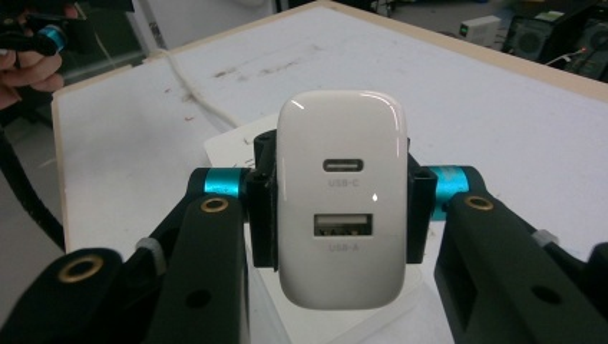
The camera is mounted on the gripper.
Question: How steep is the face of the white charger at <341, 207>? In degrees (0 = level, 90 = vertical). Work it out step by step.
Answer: Normal (right, down, forward): x=-0.01, y=0.07, z=-1.00
Up: x=-0.12, y=-0.71, z=-0.69
Result: 50 degrees

